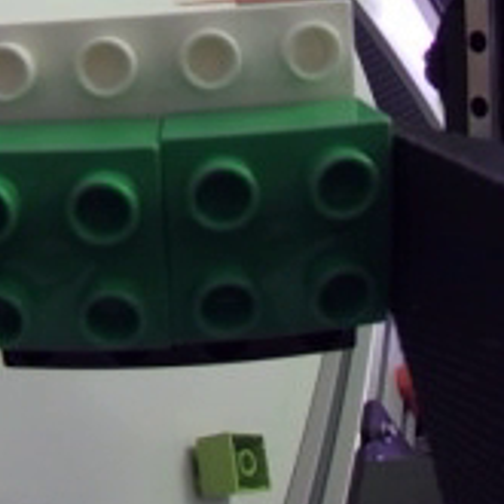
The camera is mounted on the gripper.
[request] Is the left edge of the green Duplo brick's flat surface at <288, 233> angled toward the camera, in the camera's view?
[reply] yes
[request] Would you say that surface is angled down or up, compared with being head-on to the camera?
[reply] down
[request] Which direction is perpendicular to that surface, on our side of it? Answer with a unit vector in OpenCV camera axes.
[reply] x=0.13, y=0.33, z=-0.94
